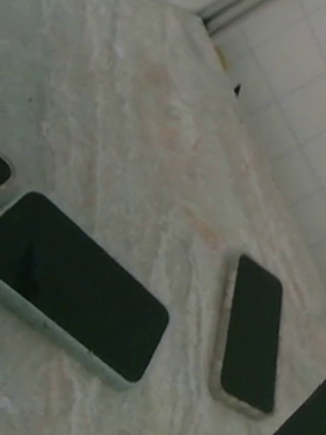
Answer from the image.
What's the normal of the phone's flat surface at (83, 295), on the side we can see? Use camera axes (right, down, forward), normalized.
[0.69, -0.40, -0.60]
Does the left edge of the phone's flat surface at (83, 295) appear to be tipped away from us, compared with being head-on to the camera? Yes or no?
no
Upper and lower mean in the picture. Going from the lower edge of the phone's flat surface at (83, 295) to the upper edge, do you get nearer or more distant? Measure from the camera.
more distant
